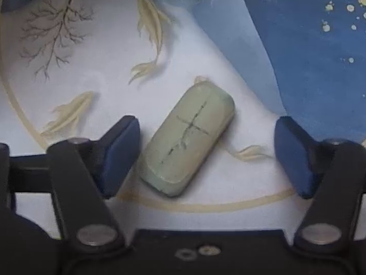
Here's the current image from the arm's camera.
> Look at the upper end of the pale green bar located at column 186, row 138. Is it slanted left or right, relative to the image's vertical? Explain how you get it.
Ends: upper column 222, row 88; lower column 150, row 188
Result: right
